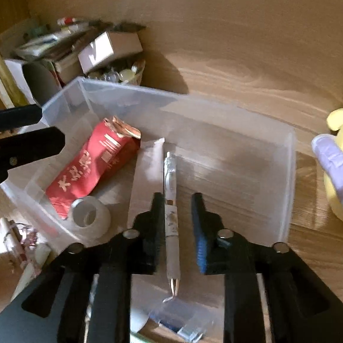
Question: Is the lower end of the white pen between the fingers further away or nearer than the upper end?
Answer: Nearer

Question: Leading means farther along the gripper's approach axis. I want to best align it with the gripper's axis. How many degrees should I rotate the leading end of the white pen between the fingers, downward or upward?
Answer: Turn it 35° downward

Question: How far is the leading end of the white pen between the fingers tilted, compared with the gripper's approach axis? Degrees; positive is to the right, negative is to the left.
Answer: -4

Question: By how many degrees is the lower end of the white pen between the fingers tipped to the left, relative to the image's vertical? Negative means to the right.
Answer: -3

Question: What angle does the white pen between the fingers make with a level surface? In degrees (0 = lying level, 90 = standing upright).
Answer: 3°

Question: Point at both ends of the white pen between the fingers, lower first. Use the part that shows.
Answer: [175, 296] and [169, 152]

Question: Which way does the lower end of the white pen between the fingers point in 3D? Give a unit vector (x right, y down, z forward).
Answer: x=0.04, y=0.82, z=-0.57

